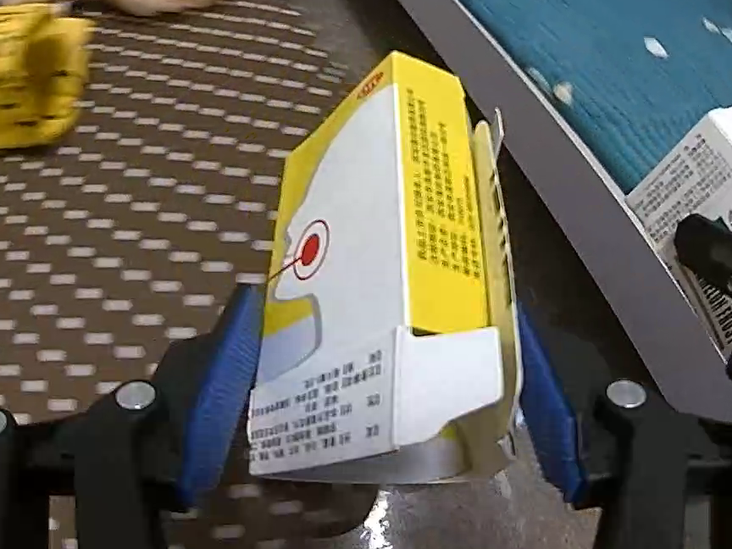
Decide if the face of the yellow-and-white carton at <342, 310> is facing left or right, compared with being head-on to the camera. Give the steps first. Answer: Normal (right, down, forward): x=-0.75, y=-0.28, z=-0.59
Result: Left
